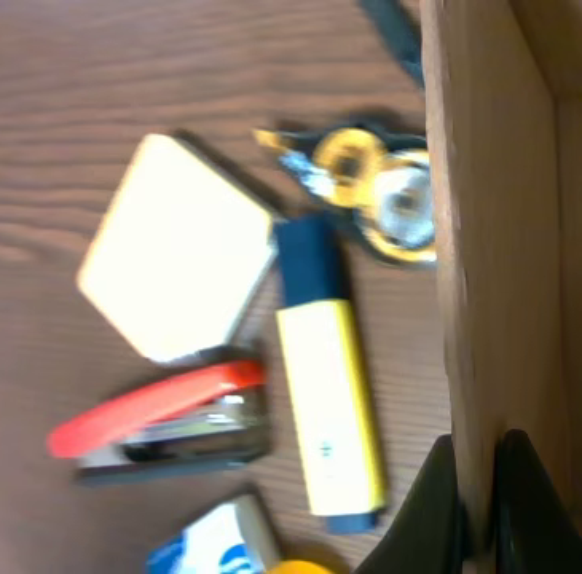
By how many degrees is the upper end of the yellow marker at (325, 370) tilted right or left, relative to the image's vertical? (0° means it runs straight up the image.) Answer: 8 degrees left.
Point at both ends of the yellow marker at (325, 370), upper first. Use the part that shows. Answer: (303, 216) and (349, 535)
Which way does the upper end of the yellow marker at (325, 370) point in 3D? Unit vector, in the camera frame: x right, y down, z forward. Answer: x=-0.13, y=-0.98, z=0.16
